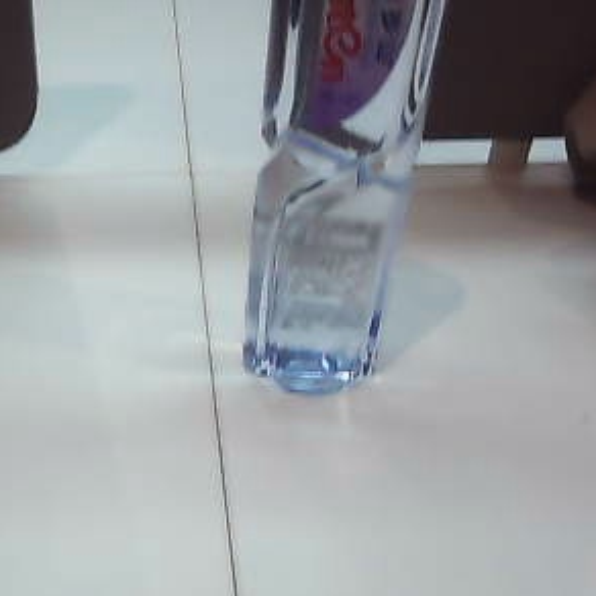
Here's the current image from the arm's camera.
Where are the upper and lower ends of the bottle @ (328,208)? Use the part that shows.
(348,0) and (309,392)
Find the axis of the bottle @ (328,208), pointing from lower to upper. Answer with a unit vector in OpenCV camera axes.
(0.05, -0.88, -0.47)
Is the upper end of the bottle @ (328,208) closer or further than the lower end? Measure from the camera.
closer
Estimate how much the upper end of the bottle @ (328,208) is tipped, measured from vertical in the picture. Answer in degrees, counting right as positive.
6
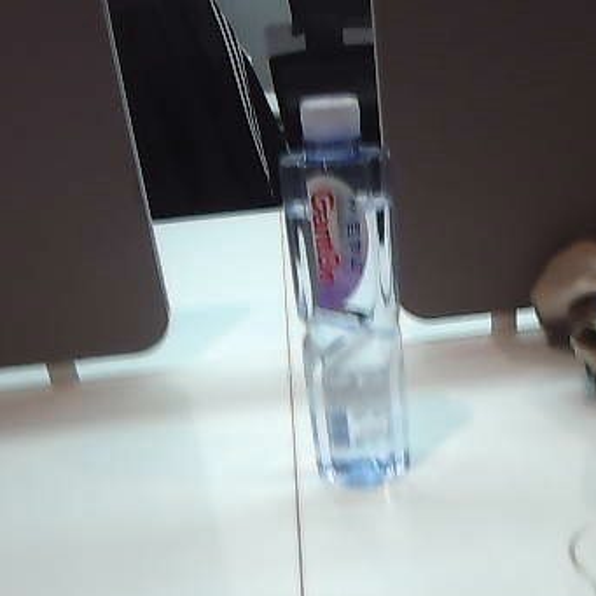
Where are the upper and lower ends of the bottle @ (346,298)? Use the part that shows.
(331,95) and (361,486)
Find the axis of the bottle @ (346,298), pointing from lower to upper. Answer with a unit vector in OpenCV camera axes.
(-0.09, -0.96, -0.28)
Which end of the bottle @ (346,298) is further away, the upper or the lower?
the lower end
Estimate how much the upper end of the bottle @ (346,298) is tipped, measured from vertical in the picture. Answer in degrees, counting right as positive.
-4
